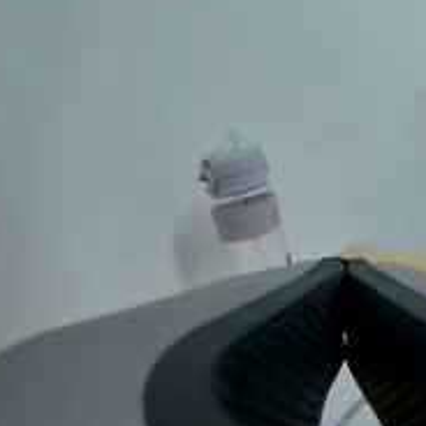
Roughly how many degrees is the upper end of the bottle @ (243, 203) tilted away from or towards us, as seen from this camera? towards by 12 deg
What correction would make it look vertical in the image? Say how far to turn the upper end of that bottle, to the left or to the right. turn it right by 18 deg
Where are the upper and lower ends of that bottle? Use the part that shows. (223, 137) and (267, 271)
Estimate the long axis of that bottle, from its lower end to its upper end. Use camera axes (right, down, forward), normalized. x=-0.31, y=-0.93, z=-0.20
